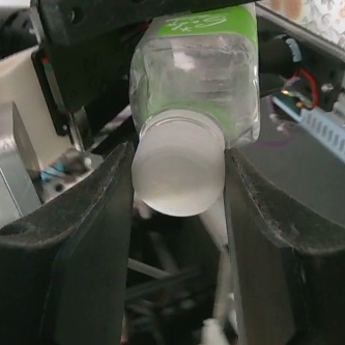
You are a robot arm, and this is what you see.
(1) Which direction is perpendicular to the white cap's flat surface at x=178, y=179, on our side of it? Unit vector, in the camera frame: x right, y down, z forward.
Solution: (0.00, 0.51, -0.86)
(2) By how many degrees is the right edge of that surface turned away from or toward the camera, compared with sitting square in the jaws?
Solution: 2° away
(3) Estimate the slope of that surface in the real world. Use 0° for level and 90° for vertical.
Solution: 69°
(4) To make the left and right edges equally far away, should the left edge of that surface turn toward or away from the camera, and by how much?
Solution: turn it 1° away from the camera
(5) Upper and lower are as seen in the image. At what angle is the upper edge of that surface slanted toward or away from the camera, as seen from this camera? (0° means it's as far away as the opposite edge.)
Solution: 31° toward
